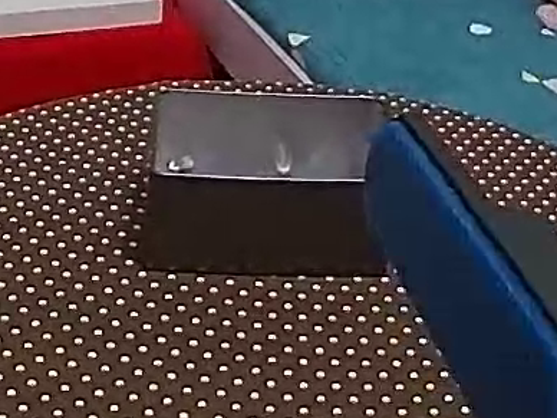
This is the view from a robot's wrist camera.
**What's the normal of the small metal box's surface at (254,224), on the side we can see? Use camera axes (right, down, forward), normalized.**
[0.08, 0.60, -0.80]

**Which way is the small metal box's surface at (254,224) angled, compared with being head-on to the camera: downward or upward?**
Down

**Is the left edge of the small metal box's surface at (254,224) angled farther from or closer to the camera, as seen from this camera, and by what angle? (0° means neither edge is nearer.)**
4° closer

